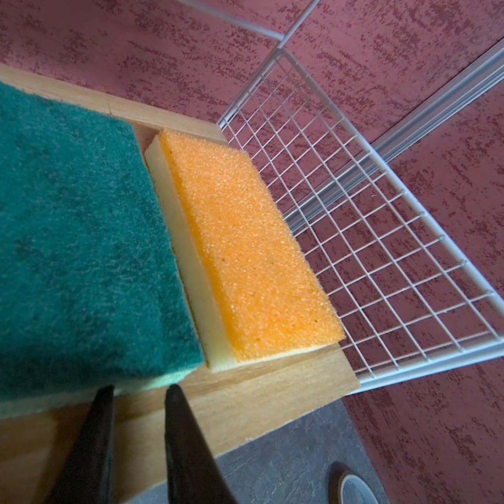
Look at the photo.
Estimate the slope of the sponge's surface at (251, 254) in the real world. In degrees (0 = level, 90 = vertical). 1 degree
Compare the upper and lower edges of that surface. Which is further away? Upper
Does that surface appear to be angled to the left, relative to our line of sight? Nope
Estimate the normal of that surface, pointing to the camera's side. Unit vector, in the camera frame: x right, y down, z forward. (0.67, -0.51, -0.55)
